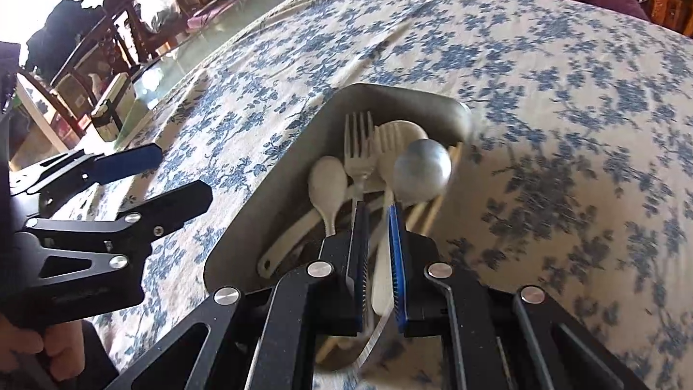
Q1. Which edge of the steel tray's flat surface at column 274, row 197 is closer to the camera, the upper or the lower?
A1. the upper edge

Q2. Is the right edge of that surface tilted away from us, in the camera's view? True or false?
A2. true

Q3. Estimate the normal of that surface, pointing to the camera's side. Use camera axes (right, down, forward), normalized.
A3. [0.80, 0.25, -0.55]

